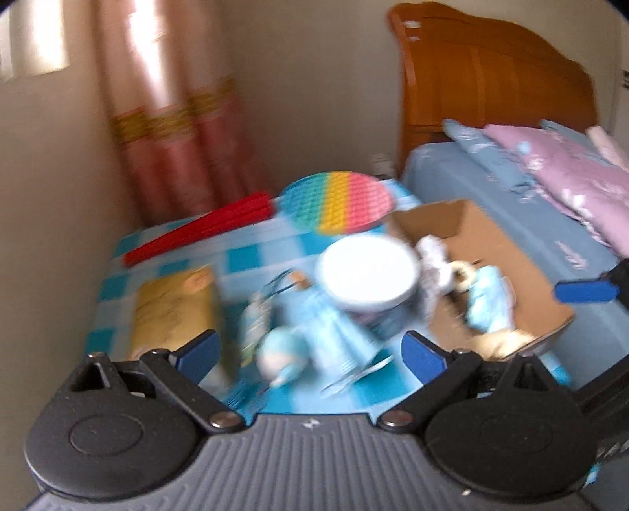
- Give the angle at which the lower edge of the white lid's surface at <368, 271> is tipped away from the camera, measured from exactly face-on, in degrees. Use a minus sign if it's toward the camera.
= -44
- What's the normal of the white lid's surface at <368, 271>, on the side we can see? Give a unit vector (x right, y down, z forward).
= x=-0.08, y=-0.74, z=-0.67
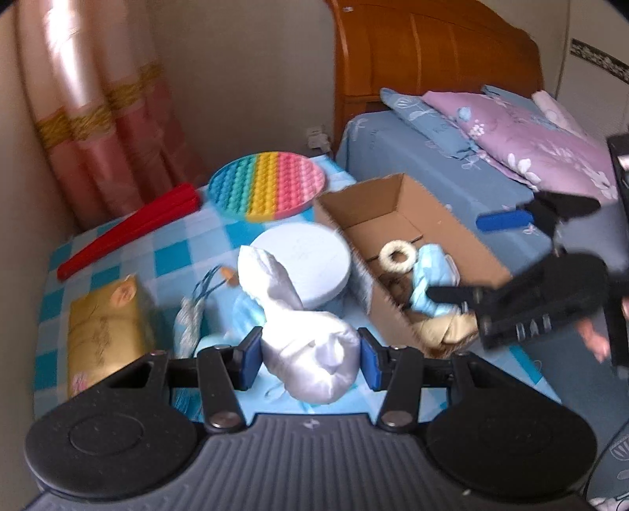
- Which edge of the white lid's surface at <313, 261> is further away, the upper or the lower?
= Upper.
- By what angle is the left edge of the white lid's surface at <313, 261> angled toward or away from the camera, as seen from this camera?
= Away by 1°.
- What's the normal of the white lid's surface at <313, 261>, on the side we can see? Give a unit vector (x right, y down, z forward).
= x=-0.01, y=-0.68, z=-0.74
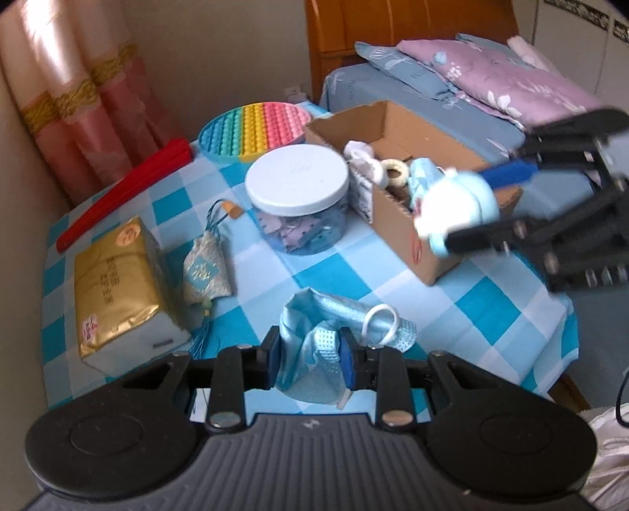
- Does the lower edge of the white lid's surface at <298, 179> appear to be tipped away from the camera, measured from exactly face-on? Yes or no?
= No.
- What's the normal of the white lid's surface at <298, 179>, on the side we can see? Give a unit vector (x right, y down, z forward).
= x=-0.06, y=-0.58, z=-0.81
